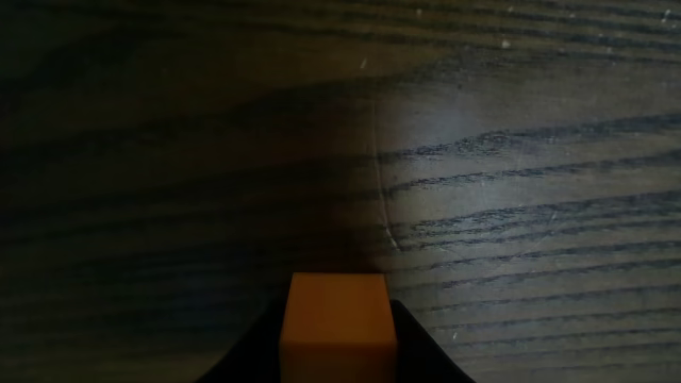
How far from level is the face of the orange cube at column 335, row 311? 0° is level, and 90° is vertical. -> 85 degrees
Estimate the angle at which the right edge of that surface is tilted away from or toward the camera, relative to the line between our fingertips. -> 3 degrees away
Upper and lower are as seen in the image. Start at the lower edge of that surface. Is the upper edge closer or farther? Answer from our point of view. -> farther
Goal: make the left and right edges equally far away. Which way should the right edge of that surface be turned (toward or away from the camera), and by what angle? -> turn it 3 degrees toward the camera
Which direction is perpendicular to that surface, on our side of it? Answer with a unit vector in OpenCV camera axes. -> (0.04, -0.92, -0.39)
